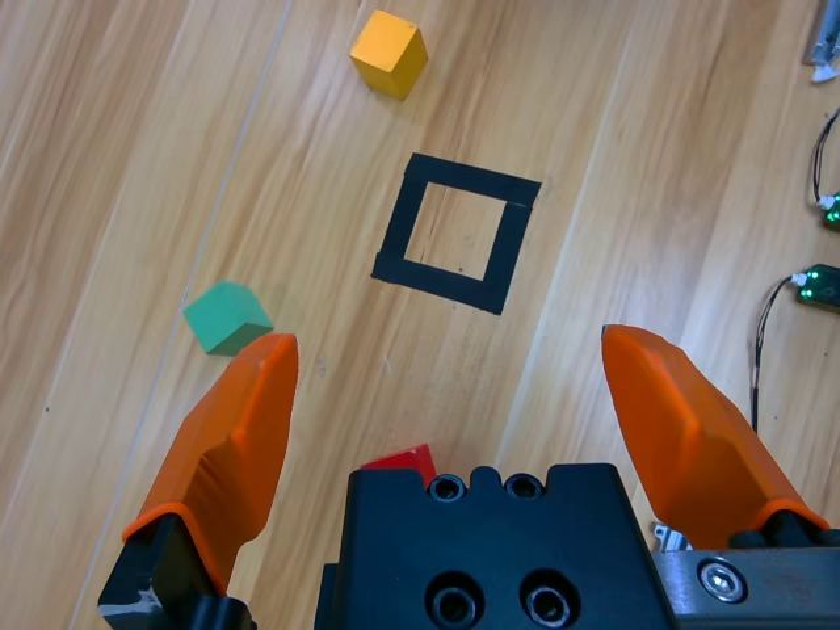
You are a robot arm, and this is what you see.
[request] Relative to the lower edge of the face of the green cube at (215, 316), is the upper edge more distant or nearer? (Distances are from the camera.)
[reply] more distant
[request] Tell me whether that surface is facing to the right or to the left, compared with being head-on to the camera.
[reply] left
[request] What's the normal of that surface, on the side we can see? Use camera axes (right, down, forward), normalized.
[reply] (-0.25, -0.14, -0.96)
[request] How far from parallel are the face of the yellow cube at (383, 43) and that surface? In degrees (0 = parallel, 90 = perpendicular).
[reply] 2°
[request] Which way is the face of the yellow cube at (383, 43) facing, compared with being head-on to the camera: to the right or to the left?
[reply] left
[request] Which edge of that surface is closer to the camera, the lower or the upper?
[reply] lower
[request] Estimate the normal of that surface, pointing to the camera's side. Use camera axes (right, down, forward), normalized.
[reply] (-0.22, -0.14, -0.97)
